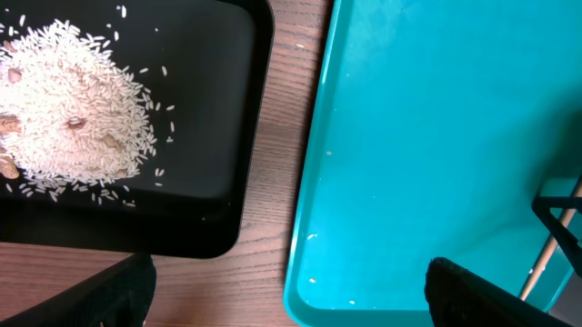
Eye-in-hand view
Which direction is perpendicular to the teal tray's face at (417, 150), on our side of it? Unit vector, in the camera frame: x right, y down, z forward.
[0.11, 0.35, -0.93]
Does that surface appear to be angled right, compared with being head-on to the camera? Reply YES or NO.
YES
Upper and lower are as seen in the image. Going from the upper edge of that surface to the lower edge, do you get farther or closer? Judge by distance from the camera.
Farther.
